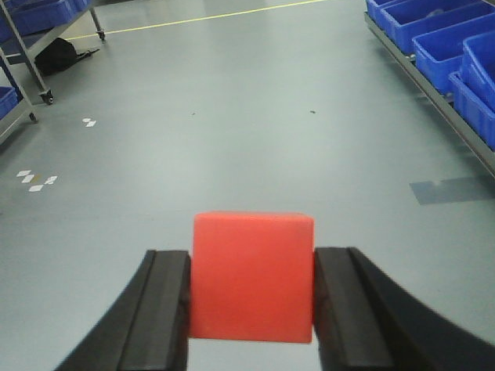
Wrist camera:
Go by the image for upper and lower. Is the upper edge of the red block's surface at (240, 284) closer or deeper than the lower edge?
closer
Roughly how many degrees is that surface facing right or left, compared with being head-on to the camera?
0°
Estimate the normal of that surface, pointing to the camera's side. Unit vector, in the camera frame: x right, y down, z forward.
x=0.01, y=0.09, z=-1.00
